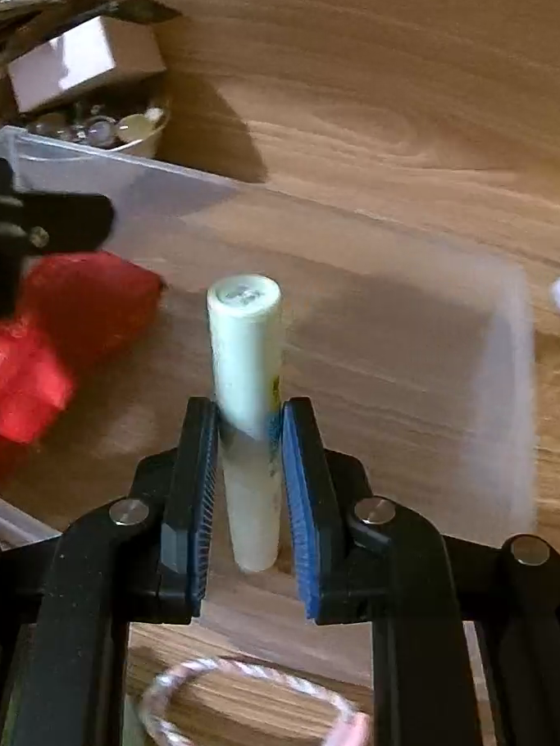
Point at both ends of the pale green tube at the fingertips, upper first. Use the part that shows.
(246, 274) and (257, 572)
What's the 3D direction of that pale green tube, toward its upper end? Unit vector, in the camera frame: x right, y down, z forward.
(0.01, -0.74, -0.68)
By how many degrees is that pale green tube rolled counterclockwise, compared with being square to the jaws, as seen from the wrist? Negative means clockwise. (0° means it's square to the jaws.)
2
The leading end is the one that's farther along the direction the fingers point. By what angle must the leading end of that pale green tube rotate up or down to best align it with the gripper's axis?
turn it 72° up
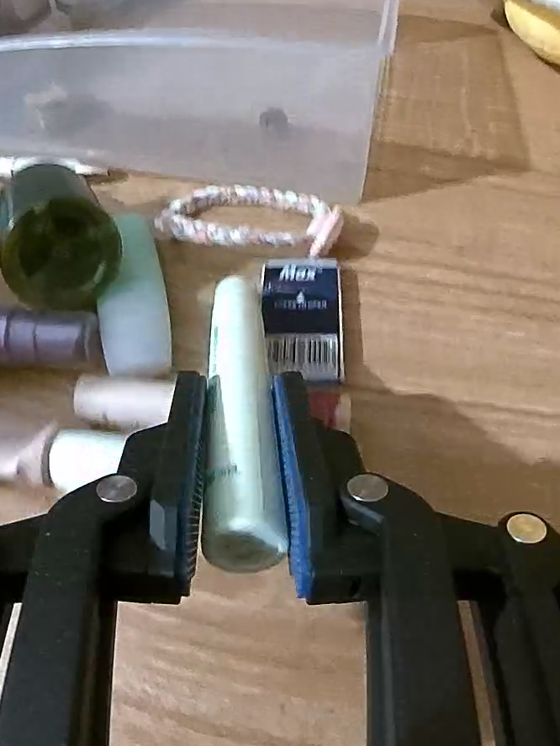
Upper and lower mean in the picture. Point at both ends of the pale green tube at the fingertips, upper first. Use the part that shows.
(234, 274) and (250, 572)
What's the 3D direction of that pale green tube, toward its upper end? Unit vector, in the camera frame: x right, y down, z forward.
(-0.10, -0.63, 0.77)
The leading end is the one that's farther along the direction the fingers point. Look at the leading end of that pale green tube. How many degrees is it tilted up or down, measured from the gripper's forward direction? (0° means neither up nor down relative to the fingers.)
12° up
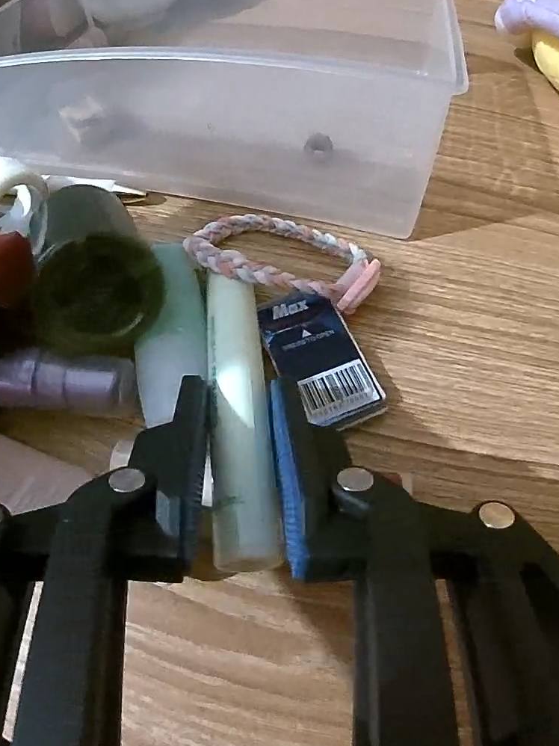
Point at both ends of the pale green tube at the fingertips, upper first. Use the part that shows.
(230, 272) and (250, 571)
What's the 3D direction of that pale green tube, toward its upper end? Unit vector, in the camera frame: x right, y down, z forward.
(-0.11, -0.80, 0.59)
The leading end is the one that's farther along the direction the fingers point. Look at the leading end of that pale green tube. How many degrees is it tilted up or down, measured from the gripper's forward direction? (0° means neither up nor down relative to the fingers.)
26° up
